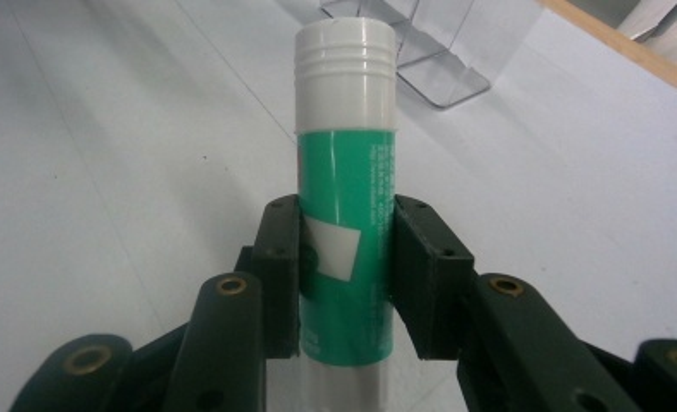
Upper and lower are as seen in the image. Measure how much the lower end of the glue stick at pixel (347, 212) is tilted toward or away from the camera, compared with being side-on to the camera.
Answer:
6 deg away from the camera
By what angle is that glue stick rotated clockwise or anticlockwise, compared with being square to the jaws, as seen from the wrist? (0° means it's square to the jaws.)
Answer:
0 deg
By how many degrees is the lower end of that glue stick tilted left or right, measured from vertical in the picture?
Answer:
1 deg left
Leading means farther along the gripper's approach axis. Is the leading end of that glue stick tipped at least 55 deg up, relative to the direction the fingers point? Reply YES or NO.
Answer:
YES
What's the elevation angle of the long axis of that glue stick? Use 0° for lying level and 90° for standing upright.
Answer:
37 deg
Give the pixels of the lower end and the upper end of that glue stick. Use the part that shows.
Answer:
(345, 411) and (349, 17)
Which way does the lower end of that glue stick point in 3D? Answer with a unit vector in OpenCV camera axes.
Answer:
[-0.01, 1.00, 0.06]
